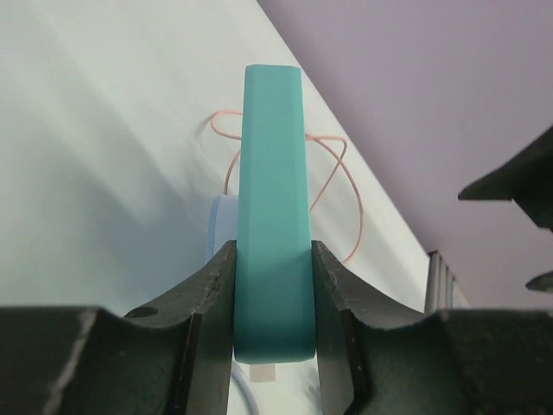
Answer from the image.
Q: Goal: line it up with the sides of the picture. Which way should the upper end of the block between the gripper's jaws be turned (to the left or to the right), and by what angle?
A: 0°
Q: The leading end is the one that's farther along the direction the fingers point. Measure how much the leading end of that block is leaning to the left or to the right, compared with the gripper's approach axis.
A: 0°
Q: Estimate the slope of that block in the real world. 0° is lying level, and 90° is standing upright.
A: 3°
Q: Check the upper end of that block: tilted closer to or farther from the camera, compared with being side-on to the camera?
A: farther
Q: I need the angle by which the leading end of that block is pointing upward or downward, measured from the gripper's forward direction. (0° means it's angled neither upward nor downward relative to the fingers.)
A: 10° up
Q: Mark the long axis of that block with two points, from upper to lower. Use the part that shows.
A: x=274, y=65 and x=273, y=363
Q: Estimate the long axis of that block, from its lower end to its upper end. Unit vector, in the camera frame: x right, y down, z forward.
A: x=0.00, y=-0.88, z=0.48
